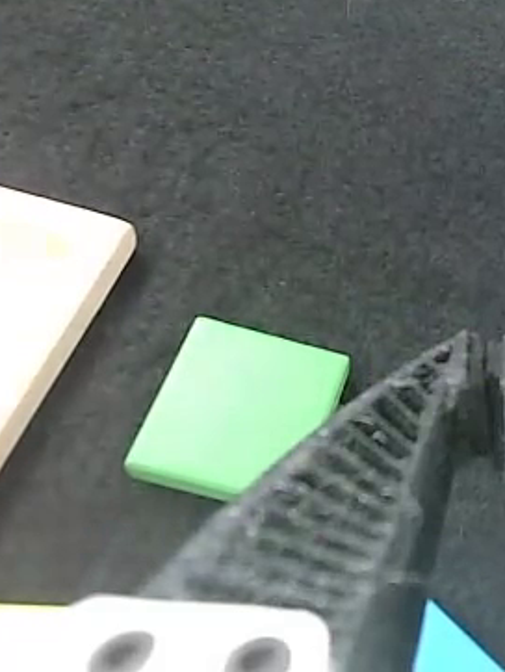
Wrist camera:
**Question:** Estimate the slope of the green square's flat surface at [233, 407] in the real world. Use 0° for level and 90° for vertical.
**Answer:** 3 degrees

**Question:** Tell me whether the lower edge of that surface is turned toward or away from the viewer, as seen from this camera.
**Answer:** toward the viewer

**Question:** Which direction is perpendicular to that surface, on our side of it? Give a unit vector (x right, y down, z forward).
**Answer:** [-0.05, -0.39, -0.92]

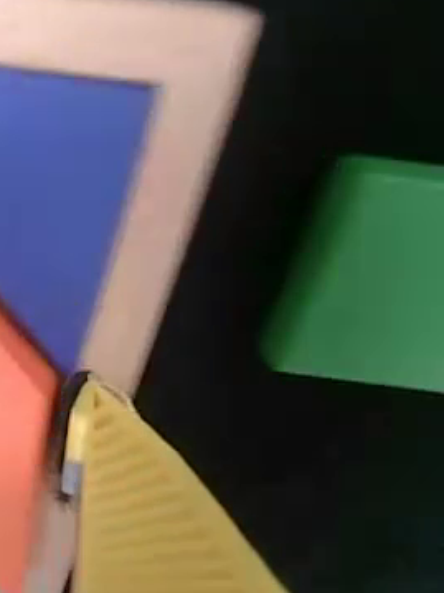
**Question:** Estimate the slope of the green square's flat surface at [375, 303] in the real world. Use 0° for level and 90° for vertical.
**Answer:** 2 degrees

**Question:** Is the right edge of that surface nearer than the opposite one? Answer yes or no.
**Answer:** no

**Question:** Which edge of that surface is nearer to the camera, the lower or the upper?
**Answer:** the upper edge

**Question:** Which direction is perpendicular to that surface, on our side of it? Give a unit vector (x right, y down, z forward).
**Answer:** [0.27, 0.52, -0.81]

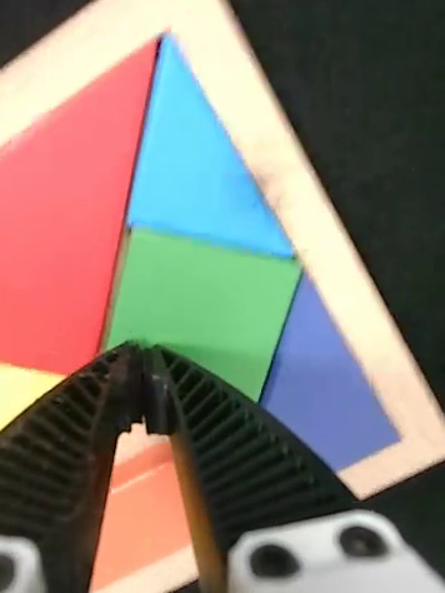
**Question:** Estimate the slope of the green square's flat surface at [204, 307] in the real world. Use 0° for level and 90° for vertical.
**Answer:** 2 degrees

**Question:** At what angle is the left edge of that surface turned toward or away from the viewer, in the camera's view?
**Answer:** toward the viewer by 1 degree

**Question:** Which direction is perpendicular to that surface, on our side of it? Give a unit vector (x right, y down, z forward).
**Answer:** [0.05, 0.41, -0.91]

